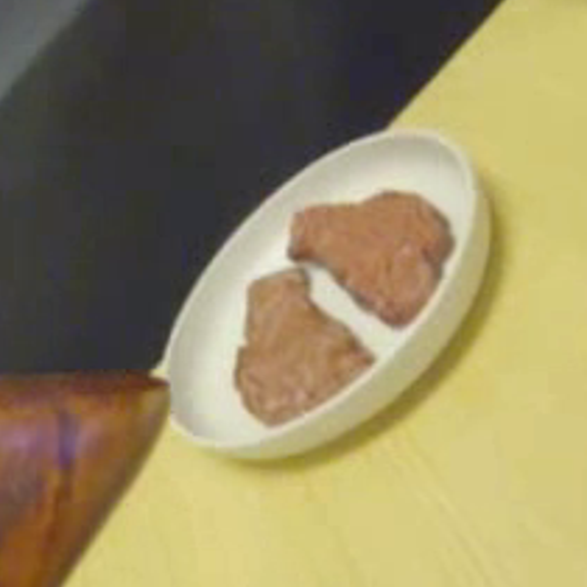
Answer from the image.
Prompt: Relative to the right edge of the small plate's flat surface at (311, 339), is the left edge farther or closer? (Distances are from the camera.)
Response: Farther.

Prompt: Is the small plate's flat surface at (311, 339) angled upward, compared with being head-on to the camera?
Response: Yep.

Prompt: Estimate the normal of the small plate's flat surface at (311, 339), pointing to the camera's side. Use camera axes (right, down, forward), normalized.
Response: (-0.64, -0.56, -0.52)

